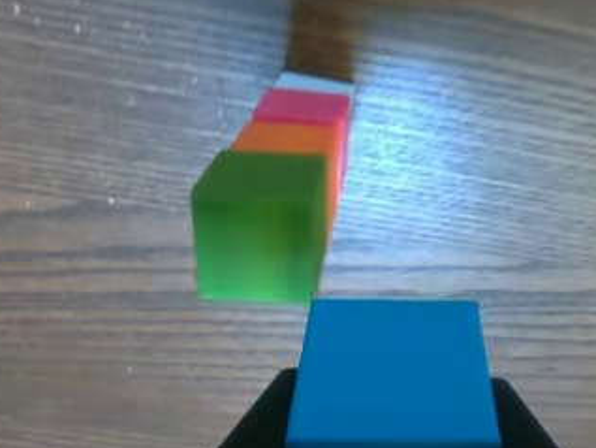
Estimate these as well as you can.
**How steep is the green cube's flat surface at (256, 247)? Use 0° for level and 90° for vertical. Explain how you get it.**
Normal (right, down, forward): [-0.10, 0.39, -0.91]
Up: [-0.14, 0.45, -0.88]
Result: 4 deg

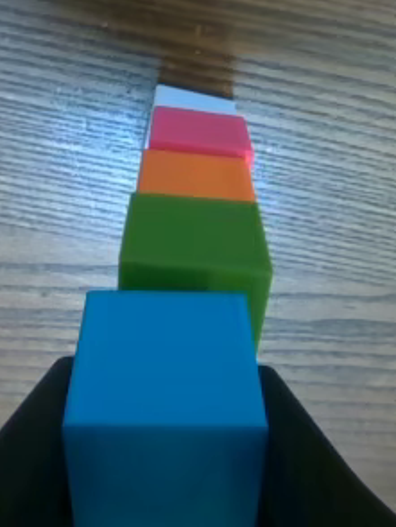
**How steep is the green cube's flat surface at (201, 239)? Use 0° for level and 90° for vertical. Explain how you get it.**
Normal (right, down, forward): [0.06, -0.75, -0.65]
Up: [0.02, 0.54, -0.84]
Result: 82 deg

